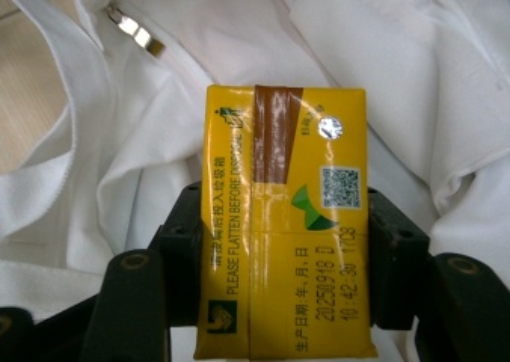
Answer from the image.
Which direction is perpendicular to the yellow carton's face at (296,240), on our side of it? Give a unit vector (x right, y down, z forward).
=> (0.04, -0.11, -0.99)
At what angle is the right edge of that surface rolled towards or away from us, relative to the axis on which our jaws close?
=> 0°
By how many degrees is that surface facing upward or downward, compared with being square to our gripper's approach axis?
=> Upward by 24°
